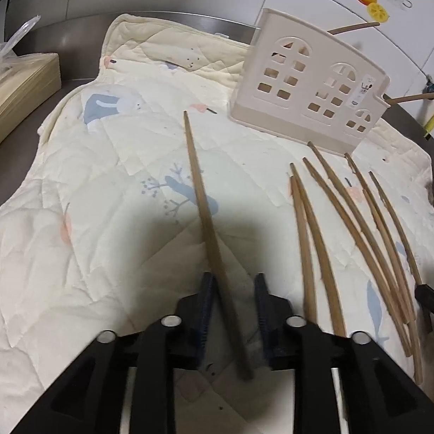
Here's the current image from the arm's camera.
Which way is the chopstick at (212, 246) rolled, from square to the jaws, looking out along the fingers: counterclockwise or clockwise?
counterclockwise

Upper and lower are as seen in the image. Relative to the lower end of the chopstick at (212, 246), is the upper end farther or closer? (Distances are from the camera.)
farther

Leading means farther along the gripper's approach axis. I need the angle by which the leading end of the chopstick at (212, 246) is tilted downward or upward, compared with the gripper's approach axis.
45° upward

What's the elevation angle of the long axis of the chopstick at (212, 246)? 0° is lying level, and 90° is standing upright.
0°

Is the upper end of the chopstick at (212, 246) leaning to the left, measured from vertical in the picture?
yes

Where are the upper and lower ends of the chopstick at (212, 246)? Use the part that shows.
(184, 111) and (247, 379)

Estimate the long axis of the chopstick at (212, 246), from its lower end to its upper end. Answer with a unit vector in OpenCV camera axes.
x=-0.21, y=-0.83, z=0.52

